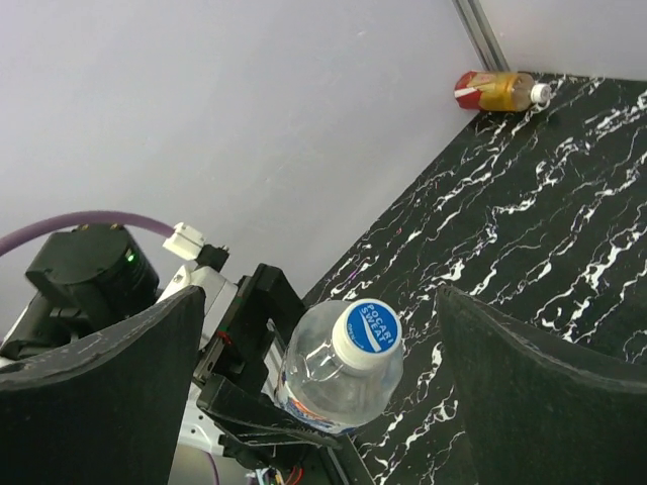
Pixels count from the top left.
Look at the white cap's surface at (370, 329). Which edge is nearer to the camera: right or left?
left
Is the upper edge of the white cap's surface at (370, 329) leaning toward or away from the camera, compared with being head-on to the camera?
away
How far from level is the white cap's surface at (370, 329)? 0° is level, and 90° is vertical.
47 degrees
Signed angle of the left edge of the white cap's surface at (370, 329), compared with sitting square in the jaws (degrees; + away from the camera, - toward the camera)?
-8
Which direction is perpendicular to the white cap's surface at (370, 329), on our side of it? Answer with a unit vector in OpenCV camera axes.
(0.12, -0.48, -0.87)
